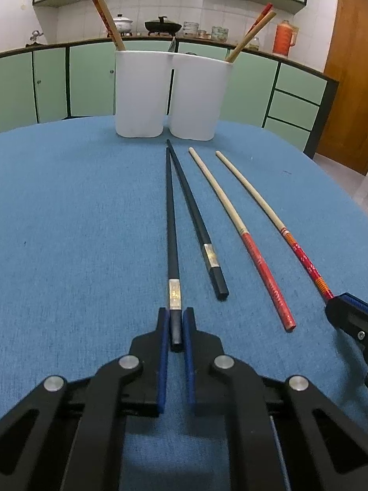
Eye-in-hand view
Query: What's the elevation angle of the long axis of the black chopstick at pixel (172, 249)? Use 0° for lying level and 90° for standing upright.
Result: 0 degrees.
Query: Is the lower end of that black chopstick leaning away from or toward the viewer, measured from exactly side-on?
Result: Toward.
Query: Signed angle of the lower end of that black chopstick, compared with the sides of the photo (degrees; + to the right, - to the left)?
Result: 3
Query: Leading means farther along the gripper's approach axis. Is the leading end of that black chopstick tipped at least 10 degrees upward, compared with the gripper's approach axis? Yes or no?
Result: Yes.
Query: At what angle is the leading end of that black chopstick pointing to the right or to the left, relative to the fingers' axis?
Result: Left by 3 degrees.
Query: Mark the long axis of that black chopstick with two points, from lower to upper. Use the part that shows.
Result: (177, 351) and (167, 148)
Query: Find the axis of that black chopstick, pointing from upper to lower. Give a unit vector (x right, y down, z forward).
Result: (0.07, 0.71, -0.70)
